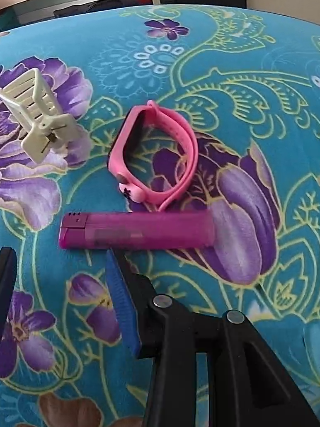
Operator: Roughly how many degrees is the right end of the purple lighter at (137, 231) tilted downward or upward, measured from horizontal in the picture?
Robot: 0°
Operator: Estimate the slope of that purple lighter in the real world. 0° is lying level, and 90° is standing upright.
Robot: 4°
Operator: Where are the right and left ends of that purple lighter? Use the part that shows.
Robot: (214, 229) and (58, 230)
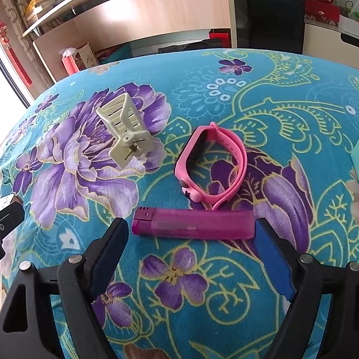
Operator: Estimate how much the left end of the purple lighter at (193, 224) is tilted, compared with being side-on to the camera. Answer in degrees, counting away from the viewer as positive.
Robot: 7
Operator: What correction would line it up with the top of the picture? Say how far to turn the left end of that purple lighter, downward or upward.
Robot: turn it 2° down
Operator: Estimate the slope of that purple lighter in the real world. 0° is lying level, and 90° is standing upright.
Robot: 2°
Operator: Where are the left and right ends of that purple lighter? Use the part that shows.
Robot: (132, 220) and (255, 225)
